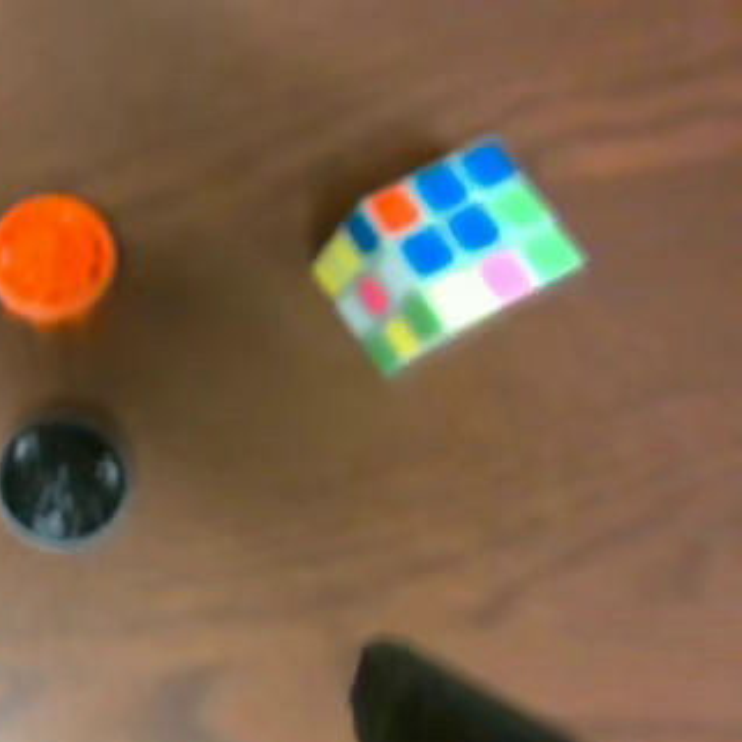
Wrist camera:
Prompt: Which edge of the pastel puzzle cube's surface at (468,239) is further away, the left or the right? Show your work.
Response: Normal (right, down, forward): (0.38, -0.28, -0.88)
Result: the right edge

